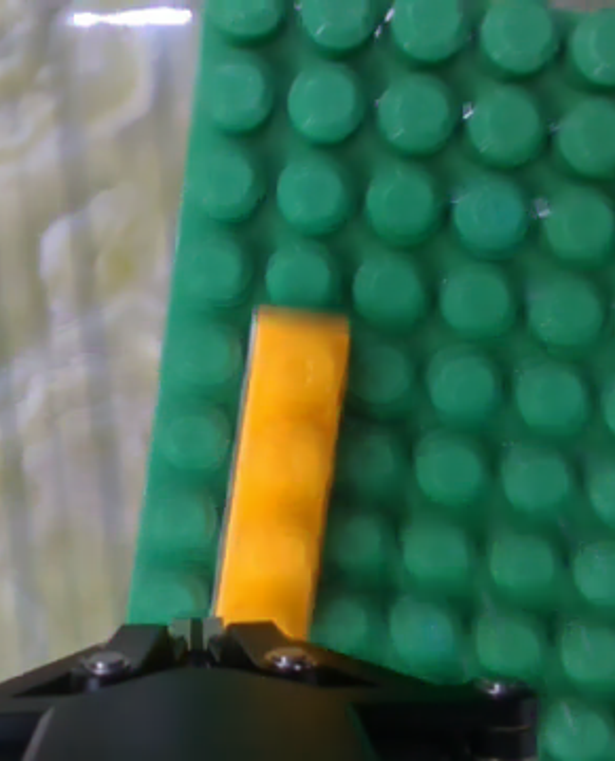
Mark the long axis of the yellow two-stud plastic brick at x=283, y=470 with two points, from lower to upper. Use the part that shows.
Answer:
x=259, y=630 and x=307, y=315
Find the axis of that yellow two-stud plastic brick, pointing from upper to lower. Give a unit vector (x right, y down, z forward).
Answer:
(-0.15, 0.99, 0.03)
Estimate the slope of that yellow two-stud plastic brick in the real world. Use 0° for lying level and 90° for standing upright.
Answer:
2 degrees
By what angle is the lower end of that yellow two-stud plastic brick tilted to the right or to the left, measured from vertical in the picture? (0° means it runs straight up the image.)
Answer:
left by 8 degrees
